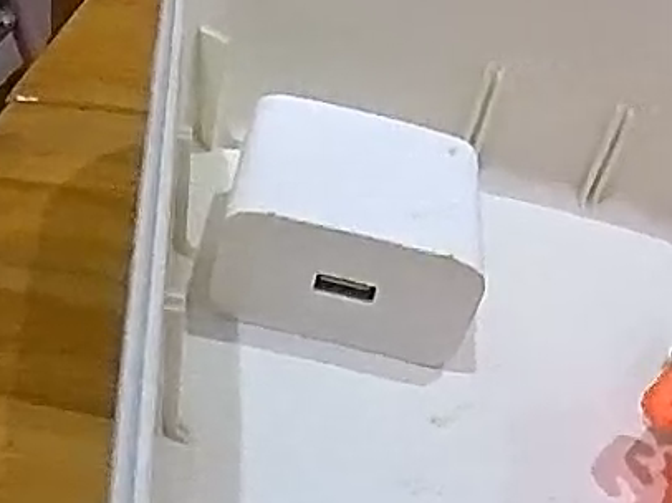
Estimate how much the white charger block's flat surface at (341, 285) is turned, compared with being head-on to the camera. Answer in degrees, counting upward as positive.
-34
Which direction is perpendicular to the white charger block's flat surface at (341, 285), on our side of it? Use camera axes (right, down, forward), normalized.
(-0.05, 0.53, -0.85)
